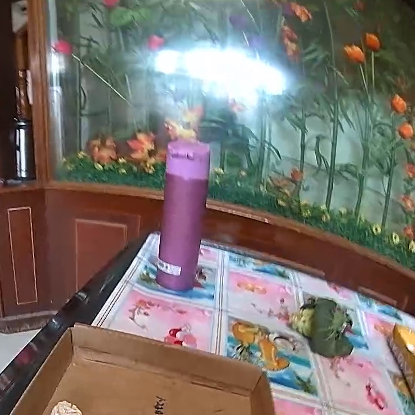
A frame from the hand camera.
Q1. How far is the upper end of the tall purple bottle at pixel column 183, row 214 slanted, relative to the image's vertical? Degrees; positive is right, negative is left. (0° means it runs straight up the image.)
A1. 6

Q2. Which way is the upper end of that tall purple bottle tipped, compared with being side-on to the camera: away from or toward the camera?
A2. Toward.

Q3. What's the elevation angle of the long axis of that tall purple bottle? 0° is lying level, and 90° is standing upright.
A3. 89 degrees.

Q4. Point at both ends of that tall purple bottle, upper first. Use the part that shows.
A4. column 189, row 140 and column 173, row 290

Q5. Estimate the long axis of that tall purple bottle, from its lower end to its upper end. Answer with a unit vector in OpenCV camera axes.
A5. (0.16, -0.97, -0.18)

